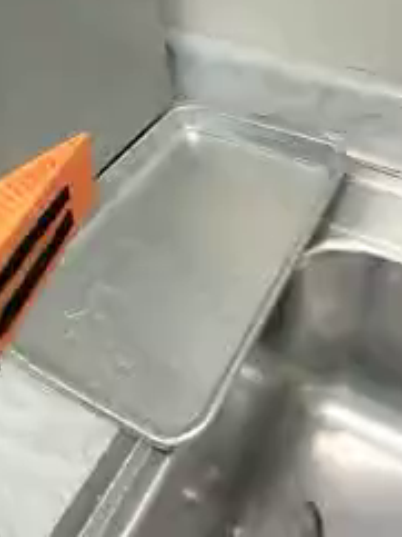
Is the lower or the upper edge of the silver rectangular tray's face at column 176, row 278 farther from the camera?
The upper edge
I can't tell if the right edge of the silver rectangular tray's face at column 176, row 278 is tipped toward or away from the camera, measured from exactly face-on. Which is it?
Toward the camera
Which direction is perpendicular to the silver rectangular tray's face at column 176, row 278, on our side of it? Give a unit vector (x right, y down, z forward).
(-0.13, -0.63, -0.77)
